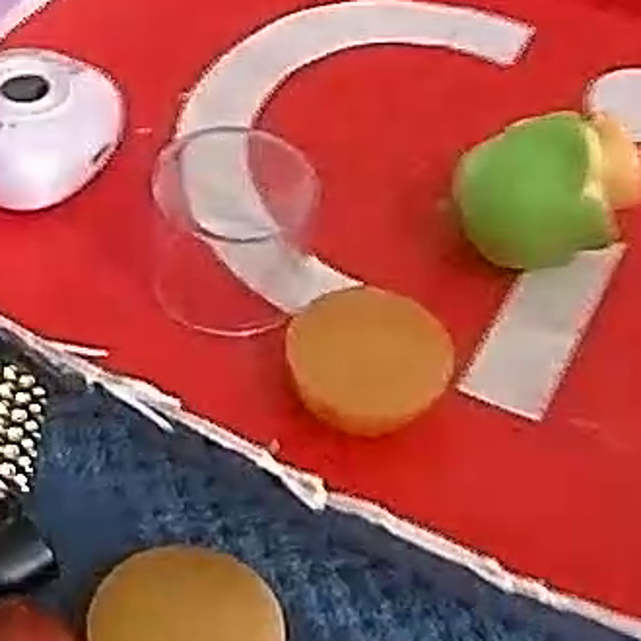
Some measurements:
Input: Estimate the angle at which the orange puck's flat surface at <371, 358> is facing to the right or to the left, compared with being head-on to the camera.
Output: 8° right
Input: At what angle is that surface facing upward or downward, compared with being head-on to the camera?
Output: 35° up
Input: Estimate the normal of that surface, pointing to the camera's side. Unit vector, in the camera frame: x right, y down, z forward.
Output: (0.08, -0.60, -0.80)
